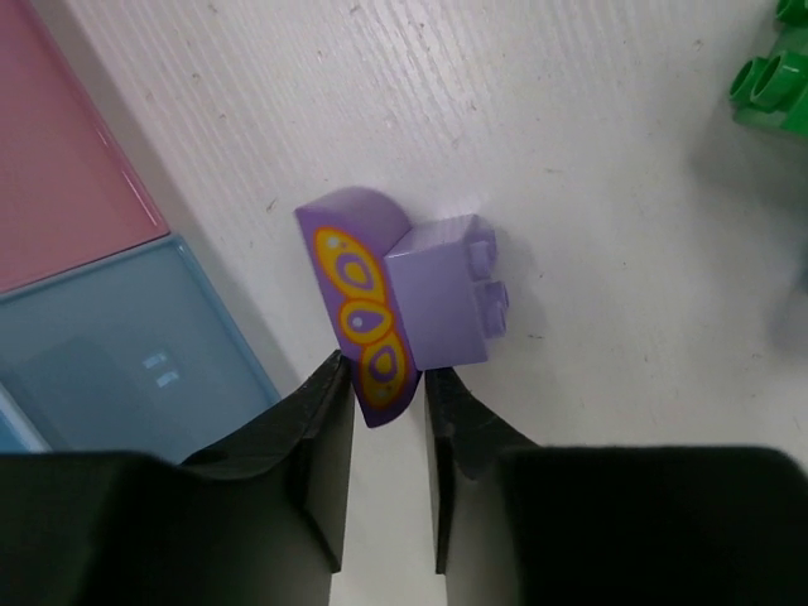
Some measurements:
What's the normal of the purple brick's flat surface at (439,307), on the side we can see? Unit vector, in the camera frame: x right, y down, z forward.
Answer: x=-0.20, y=0.36, z=-0.91
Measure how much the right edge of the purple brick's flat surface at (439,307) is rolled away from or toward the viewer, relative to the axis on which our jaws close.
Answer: Toward the viewer by 11°
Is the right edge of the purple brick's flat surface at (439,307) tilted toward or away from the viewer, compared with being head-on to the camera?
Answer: Toward the viewer
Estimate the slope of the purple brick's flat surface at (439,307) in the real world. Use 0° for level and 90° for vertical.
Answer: 6°
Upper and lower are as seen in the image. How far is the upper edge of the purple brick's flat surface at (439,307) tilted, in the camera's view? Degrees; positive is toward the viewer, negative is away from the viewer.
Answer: 22
